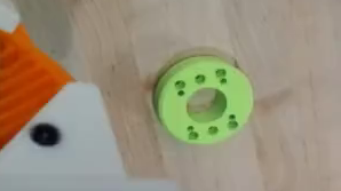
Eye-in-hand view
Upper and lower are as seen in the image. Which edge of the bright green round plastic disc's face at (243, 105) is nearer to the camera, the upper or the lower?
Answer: the upper edge
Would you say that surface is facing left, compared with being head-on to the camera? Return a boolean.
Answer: false
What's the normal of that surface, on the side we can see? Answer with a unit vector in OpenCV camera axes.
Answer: x=0.35, y=0.41, z=-0.84
